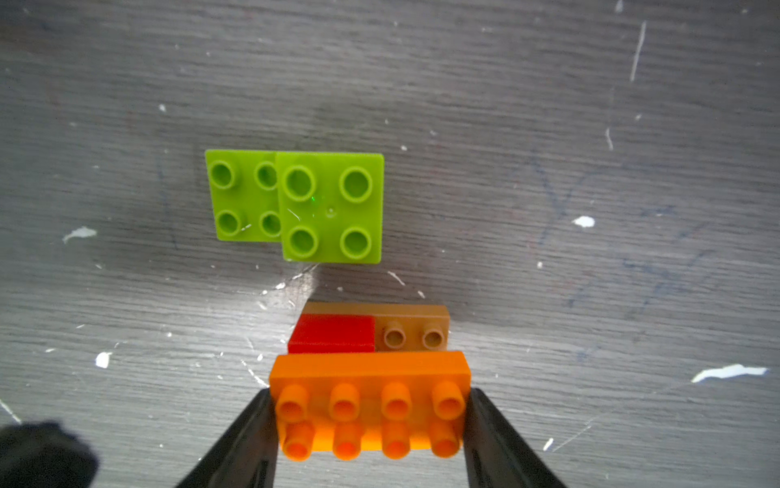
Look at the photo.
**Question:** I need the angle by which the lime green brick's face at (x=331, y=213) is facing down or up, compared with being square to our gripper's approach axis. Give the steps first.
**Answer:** Normal (right, down, forward): x=-0.02, y=0.27, z=-0.96
Fingers: x=-0.02, y=-0.44, z=0.90
Result: 11° up

